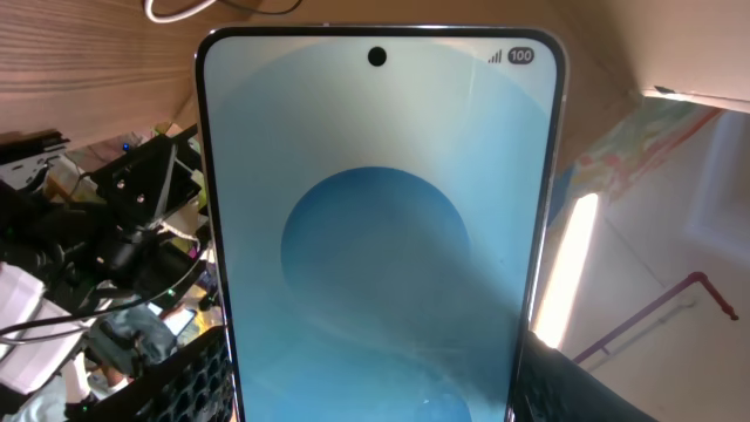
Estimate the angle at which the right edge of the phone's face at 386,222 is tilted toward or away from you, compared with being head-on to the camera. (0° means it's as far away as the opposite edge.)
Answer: 0°
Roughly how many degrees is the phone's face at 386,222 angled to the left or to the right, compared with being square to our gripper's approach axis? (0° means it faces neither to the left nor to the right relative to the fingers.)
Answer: left by 2°
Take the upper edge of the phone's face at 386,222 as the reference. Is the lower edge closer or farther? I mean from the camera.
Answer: farther
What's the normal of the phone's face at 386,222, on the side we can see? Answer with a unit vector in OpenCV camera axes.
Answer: [-0.03, 0.29, -0.96]
